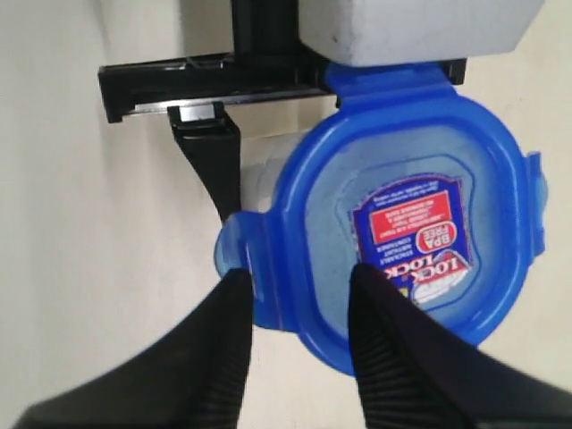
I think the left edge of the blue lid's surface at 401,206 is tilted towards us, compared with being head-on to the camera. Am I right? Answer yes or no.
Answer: Yes
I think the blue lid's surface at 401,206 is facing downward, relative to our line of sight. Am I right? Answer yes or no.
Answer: Yes
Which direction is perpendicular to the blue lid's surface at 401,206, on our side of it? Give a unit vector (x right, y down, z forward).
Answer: x=0.28, y=0.18, z=-0.94
